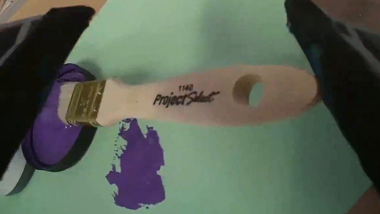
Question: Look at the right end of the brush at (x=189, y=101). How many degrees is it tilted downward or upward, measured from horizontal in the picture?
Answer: 5° up.

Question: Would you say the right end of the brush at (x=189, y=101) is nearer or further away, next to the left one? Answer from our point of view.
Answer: Nearer.

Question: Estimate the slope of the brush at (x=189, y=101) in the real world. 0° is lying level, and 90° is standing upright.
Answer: 9°.

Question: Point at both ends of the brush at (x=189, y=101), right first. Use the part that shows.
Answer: (x=318, y=85) and (x=57, y=108)

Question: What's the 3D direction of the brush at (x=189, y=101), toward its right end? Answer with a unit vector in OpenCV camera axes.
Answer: (0.85, -0.06, -0.53)

